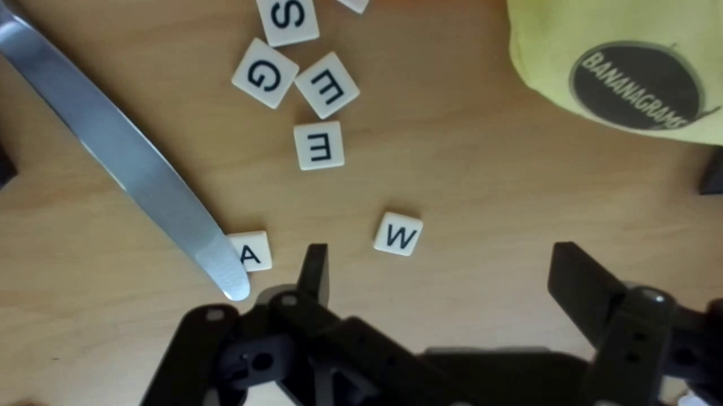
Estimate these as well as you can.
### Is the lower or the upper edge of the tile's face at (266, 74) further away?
The lower edge

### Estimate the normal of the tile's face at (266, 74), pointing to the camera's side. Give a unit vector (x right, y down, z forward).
[0.12, 0.45, -0.88]

